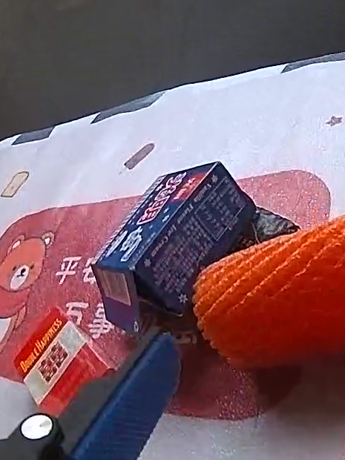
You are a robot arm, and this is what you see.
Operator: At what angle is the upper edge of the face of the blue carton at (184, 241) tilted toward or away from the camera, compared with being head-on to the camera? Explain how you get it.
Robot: Normal (right, down, forward): (0.48, 0.03, -0.88)
Result: 3° toward the camera.
